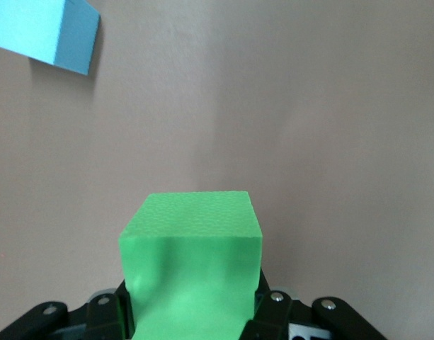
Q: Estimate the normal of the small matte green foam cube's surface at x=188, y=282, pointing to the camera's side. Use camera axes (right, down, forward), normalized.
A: x=0.00, y=0.24, z=-0.97
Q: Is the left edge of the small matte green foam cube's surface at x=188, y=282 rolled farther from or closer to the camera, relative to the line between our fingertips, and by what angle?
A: 1 degree farther
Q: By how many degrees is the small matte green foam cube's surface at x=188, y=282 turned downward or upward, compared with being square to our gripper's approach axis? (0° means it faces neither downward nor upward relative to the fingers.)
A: 8 degrees down
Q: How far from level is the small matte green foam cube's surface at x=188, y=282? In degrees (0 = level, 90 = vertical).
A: 3 degrees
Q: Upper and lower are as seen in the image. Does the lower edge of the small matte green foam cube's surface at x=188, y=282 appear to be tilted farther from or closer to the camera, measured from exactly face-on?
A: Farther
